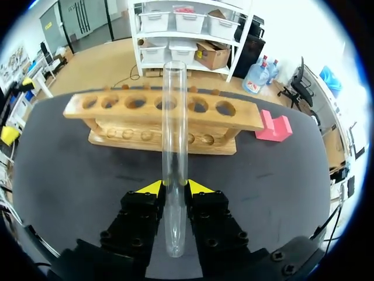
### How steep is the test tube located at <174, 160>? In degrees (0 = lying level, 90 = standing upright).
23 degrees

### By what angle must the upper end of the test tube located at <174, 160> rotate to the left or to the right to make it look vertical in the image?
0 degrees

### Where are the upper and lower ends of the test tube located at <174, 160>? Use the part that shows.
<174, 61> and <176, 257>

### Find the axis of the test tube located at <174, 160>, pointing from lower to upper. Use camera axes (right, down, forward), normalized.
[-0.01, -1.00, 0.03]

